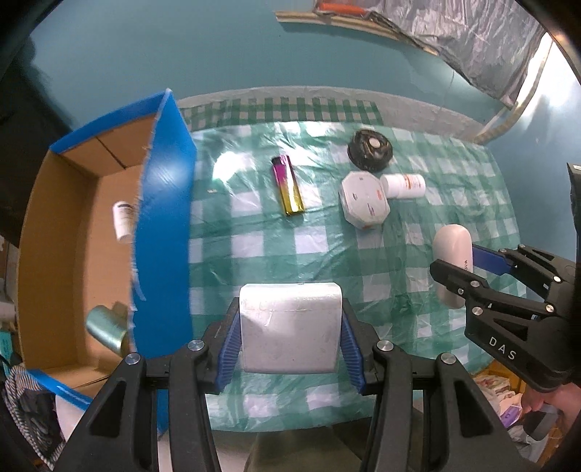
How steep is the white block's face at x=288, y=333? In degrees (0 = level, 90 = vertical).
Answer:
11°
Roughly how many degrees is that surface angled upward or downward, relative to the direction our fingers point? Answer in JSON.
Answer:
{"direction": "up", "degrees": 20}
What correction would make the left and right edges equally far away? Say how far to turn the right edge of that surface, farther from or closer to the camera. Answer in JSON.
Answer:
{"turn": "none", "degrees": 0}
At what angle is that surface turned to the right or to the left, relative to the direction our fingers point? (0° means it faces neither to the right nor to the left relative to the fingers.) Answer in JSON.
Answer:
{"direction": "left", "degrees": 1}
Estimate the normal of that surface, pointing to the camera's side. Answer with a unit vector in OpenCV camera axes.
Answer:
(0.01, -0.12, -0.99)
